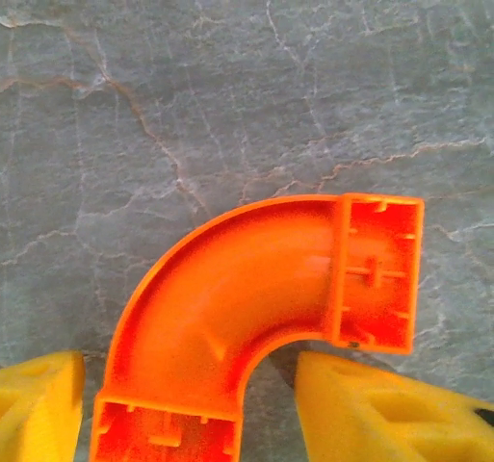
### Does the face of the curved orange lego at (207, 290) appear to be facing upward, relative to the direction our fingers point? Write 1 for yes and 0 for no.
1

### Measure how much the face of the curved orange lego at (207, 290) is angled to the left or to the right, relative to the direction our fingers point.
14 degrees to the left

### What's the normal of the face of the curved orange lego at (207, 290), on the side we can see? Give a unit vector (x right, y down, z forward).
(-0.05, -0.13, -0.99)

